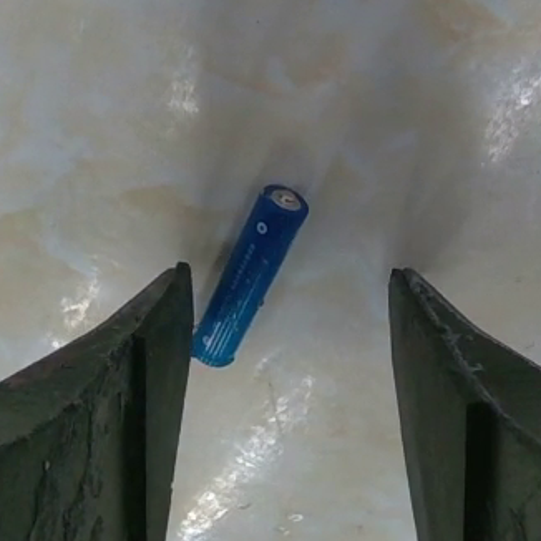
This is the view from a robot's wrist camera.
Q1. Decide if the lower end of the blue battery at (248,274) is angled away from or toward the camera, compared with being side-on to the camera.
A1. away

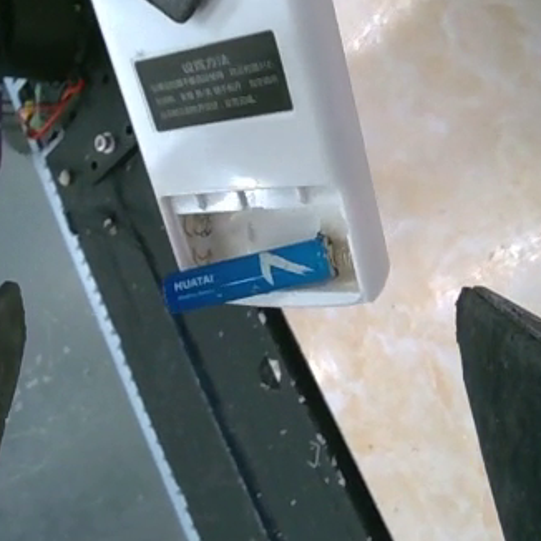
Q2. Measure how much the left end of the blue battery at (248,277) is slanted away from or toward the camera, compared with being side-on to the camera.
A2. away by 19 deg

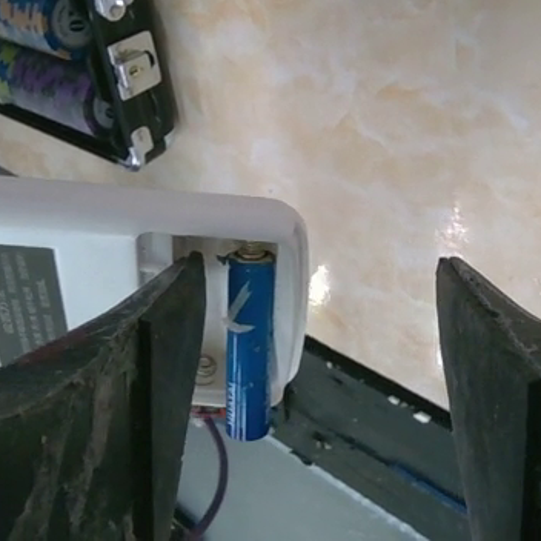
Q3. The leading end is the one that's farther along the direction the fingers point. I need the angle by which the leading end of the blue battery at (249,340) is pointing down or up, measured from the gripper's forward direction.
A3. up by 52 deg

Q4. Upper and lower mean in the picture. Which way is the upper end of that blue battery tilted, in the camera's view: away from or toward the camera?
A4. toward

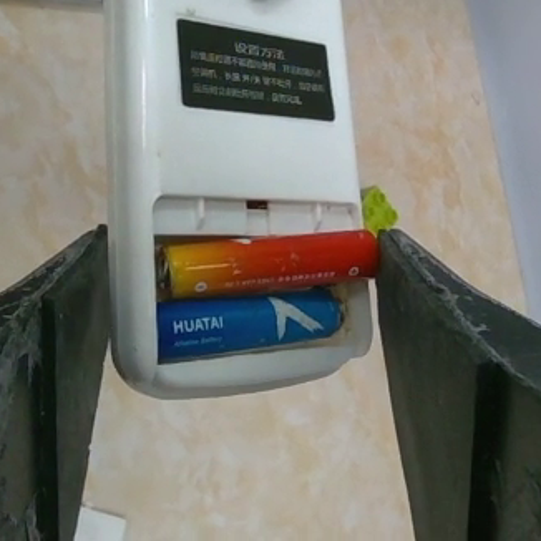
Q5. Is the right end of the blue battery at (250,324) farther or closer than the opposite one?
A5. farther

